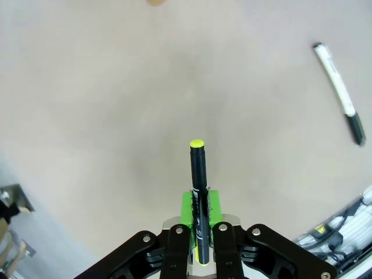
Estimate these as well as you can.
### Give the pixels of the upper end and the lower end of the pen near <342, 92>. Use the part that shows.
<316, 43> and <361, 144>

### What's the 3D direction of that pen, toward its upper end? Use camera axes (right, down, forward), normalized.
(-0.66, -0.71, -0.25)

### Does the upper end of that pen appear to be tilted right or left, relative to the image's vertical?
Left.

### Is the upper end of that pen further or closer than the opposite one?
Closer.

